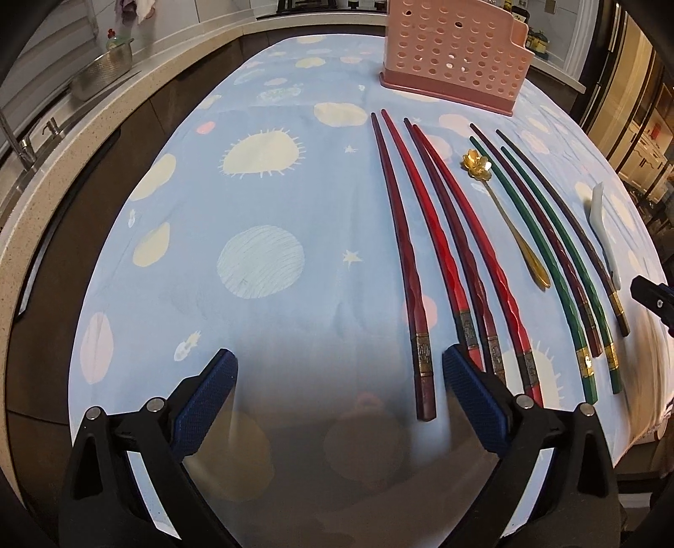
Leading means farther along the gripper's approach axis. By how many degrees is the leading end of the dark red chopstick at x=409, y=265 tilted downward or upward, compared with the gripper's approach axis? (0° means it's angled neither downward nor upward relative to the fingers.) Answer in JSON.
{"direction": "up", "degrees": 47}
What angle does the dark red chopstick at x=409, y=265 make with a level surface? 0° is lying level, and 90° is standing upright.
0 deg
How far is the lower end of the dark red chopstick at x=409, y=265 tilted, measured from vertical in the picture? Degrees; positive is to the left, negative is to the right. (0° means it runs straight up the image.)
-10
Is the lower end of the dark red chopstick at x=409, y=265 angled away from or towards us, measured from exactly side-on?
Towards
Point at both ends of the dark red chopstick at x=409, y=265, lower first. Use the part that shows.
x=427, y=421 and x=372, y=112
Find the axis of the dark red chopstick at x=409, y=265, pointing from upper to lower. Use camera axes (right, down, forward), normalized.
[0.03, 0.89, -0.46]
